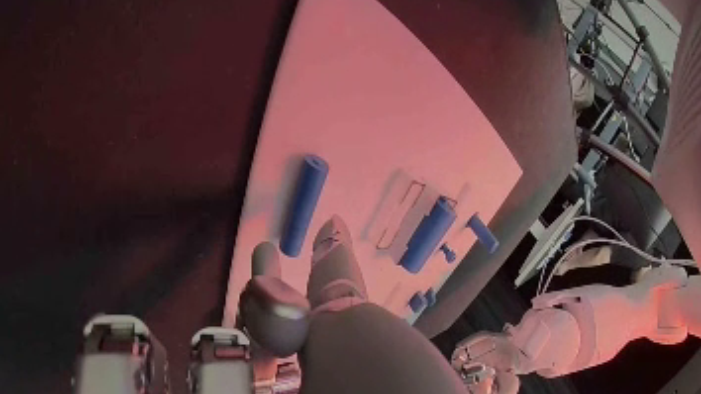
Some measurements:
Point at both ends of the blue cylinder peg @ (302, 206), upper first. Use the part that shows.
(318, 157) and (287, 255)

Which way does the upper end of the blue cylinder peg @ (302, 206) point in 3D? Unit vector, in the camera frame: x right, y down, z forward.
(0.43, -0.83, -0.37)

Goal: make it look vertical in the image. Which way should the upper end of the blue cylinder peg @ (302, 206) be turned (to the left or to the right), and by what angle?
Turn it 18° to the left

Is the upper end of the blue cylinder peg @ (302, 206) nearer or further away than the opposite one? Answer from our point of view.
Nearer

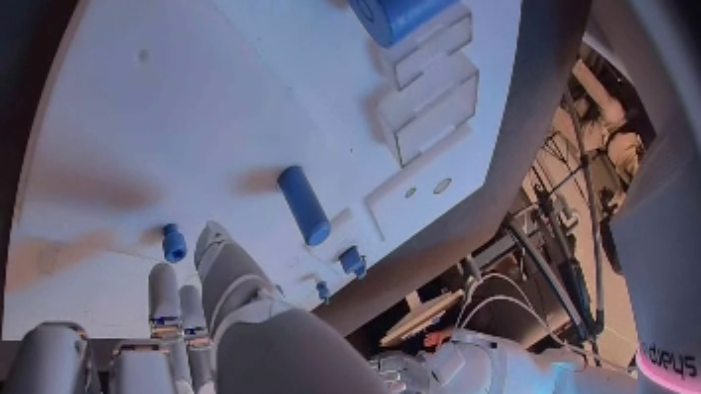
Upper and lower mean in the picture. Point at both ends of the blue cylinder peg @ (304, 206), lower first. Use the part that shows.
(321, 243) and (286, 169)

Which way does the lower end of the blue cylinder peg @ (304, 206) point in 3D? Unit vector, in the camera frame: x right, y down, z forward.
(0.48, 0.71, -0.51)

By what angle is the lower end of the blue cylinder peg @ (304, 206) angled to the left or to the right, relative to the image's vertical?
26° to the right

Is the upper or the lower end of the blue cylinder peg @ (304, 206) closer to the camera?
The lower end

